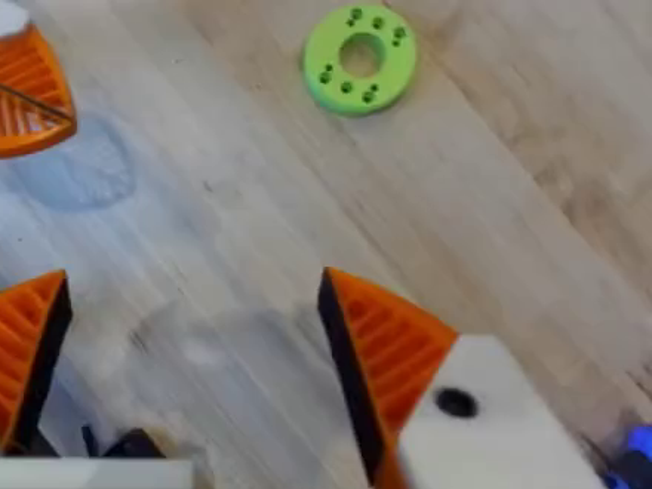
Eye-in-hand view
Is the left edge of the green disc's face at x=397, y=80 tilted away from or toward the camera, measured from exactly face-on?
Toward

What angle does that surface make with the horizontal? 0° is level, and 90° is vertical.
0 degrees

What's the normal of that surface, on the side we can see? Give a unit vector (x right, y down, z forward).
(0.20, -0.06, -0.98)

